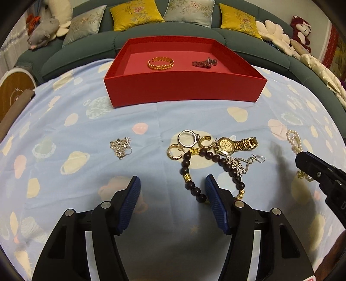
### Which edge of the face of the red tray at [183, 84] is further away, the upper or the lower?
lower

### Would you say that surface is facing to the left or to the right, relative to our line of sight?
right

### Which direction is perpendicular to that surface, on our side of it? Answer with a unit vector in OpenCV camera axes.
(0.15, 0.83, -0.54)

